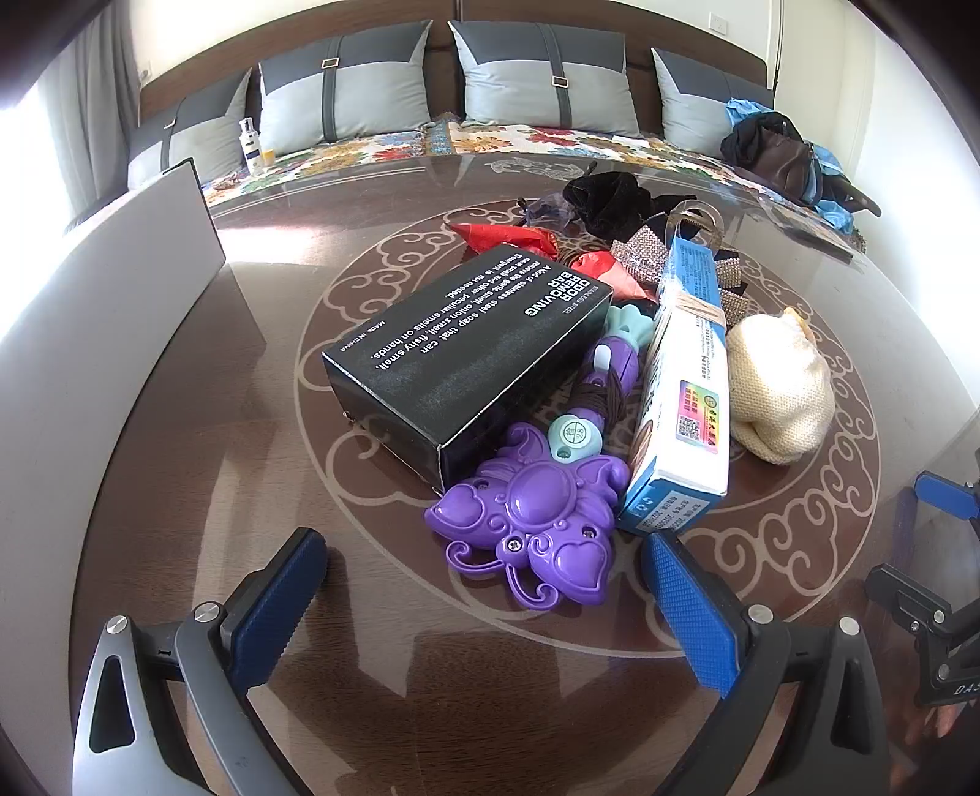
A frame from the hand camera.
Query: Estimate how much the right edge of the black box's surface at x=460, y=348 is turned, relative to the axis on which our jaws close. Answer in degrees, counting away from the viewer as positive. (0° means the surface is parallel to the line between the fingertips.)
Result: -1
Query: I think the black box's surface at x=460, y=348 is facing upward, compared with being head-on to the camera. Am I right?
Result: yes
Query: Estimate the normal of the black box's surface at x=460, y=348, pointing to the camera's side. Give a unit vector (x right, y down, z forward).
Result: [0.02, -0.63, -0.77]
